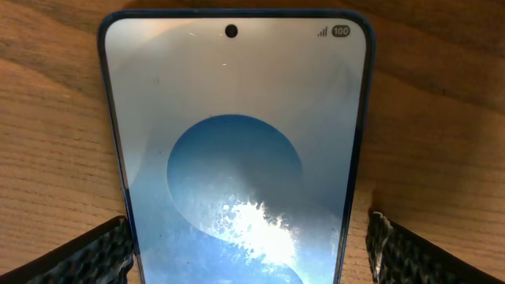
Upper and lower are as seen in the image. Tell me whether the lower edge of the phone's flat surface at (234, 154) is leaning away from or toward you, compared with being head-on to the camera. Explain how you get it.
Normal (right, down, forward): (-0.02, 0.30, -0.95)
Result: Away from me.
